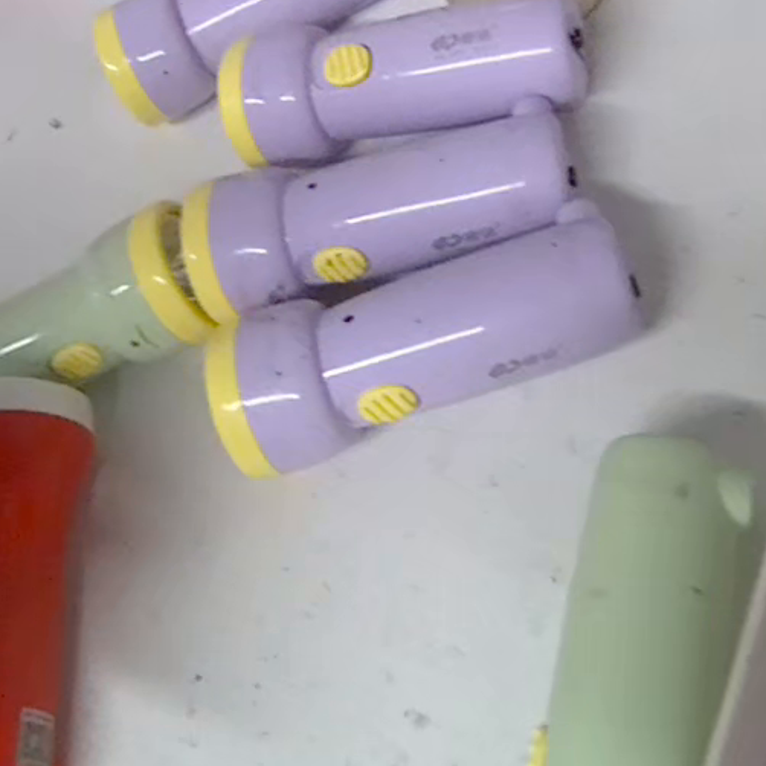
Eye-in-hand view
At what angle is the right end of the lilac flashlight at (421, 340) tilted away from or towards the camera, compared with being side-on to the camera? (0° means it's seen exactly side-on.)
towards by 9°
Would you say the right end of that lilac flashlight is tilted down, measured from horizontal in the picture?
no
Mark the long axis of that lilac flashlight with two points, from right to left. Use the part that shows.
(628, 262) and (213, 418)
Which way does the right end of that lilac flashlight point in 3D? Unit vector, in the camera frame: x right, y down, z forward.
x=0.93, y=-0.32, z=-0.20
